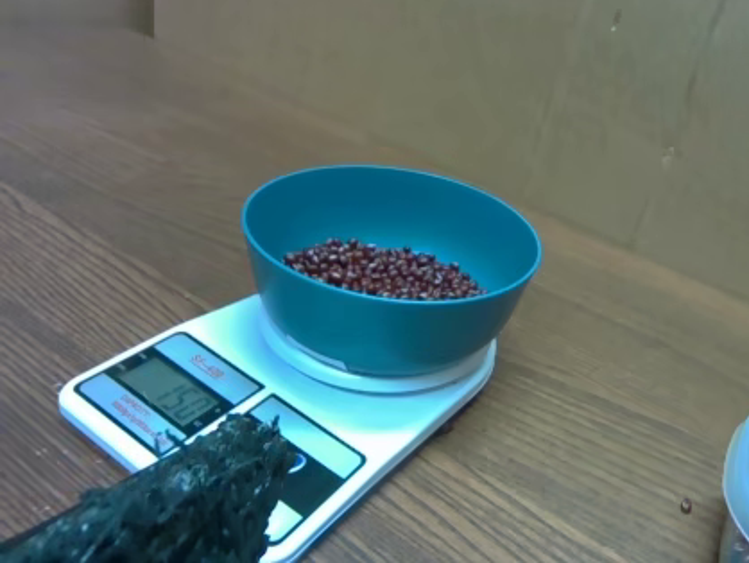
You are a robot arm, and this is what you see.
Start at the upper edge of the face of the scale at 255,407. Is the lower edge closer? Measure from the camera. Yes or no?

Yes

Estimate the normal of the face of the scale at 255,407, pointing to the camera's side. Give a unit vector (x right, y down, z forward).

[0.04, -0.80, -0.59]

